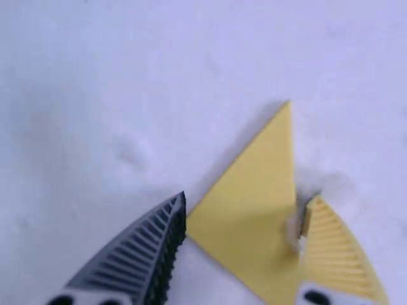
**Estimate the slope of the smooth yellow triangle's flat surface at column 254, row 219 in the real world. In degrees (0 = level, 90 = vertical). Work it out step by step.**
Normal (right, down, forward): [-0.16, 0.10, -0.98]
Up: [-0.16, 0.10, -0.98]
Result: 0°

